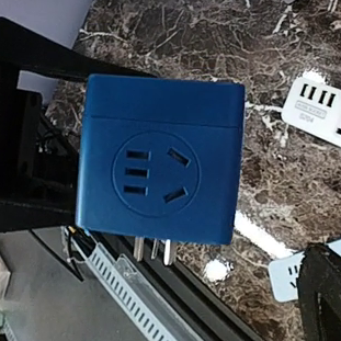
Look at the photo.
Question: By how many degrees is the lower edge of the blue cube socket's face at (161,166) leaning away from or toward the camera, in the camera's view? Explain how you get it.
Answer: Normal (right, down, forward): [-0.11, 0.12, -0.99]
Result: away by 6 degrees

